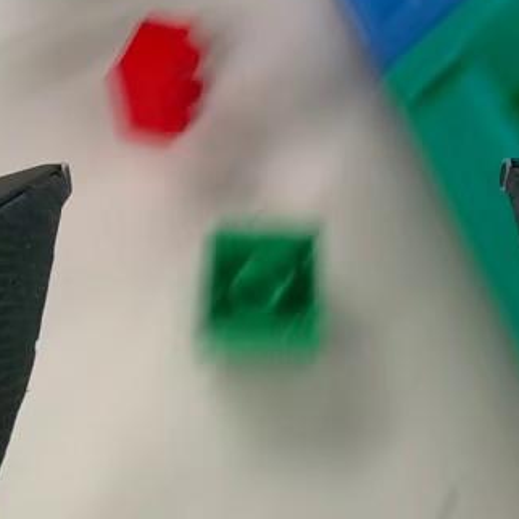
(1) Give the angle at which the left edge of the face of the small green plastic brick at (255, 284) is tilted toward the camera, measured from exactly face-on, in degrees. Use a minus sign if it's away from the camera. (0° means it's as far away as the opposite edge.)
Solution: -4
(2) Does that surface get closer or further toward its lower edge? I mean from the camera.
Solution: closer
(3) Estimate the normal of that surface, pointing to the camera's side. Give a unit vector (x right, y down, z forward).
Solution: x=-0.06, y=-0.36, z=-0.93
